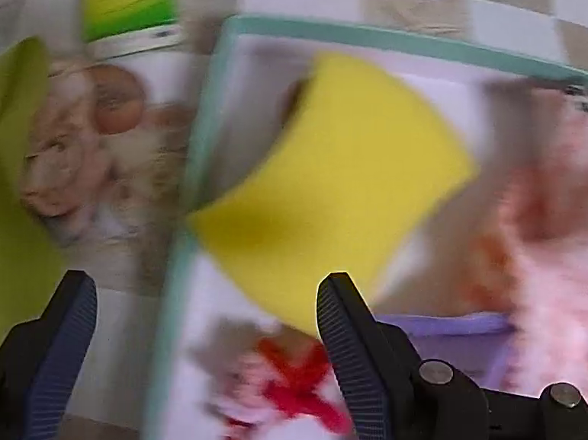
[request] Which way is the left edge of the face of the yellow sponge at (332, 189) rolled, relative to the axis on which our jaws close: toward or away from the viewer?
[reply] away from the viewer
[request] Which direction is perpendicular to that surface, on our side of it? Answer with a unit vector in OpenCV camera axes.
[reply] [0.02, 0.03, -1.00]
